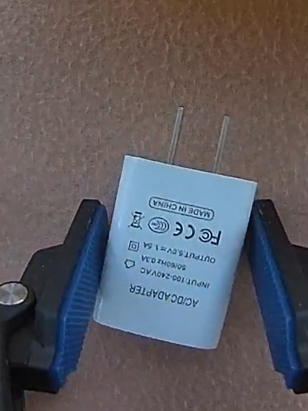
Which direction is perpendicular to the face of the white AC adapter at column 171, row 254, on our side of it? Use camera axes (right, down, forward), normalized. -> x=-0.06, y=-0.01, z=-1.00
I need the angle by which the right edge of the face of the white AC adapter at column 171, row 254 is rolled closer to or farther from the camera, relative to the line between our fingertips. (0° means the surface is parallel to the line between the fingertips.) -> Closer by 1°
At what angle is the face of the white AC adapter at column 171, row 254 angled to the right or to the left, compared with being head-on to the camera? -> Left by 1°
